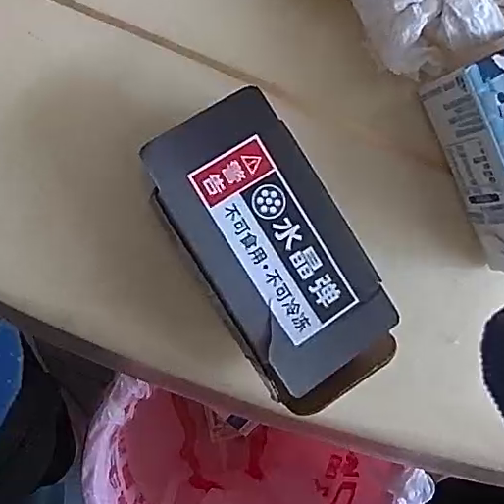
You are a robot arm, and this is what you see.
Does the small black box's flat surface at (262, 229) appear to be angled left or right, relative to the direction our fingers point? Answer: right
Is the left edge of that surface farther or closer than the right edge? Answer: closer
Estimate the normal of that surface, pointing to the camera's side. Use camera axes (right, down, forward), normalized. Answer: (0.20, 0.00, -0.98)
